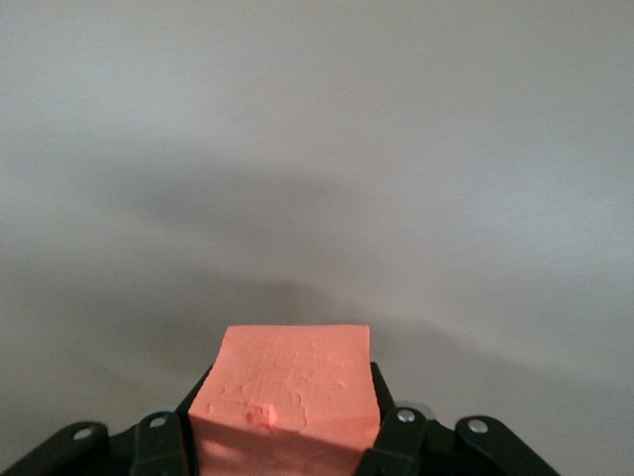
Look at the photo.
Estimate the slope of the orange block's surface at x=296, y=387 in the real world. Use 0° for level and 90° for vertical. 75 degrees
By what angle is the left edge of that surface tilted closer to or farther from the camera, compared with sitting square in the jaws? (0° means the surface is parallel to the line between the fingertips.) 0 degrees
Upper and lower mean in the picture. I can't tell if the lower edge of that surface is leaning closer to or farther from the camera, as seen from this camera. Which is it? closer to the camera
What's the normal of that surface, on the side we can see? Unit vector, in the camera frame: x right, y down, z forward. [-0.01, -0.93, -0.36]
